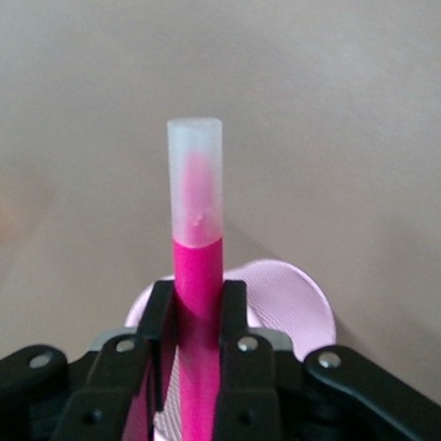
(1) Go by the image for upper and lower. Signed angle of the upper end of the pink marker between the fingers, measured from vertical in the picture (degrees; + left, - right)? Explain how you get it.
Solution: Ends: upper (197, 118); lower (200, 440)
Result: 1
